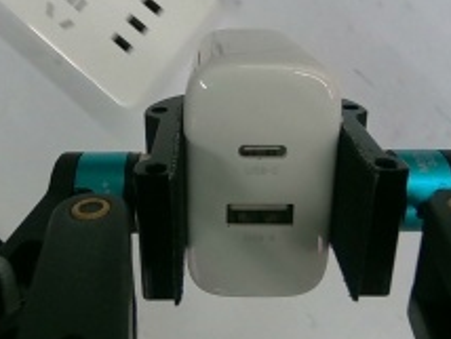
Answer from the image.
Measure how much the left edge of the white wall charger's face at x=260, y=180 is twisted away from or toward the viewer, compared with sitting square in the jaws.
away from the viewer by 1 degree

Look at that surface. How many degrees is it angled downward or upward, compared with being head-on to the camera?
downward by 24 degrees

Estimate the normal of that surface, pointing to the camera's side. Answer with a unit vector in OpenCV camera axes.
(0.04, 0.38, -0.92)

